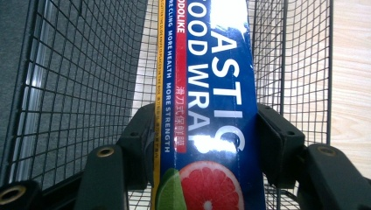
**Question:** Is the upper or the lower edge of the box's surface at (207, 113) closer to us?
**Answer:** Lower.

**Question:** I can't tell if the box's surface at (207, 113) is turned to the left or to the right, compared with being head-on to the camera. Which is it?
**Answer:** Right.

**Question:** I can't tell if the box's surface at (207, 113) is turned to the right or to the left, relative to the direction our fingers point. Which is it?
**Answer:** Right.

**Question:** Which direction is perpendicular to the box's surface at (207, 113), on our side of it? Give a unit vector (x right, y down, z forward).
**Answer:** x=0.17, y=-0.24, z=-0.96

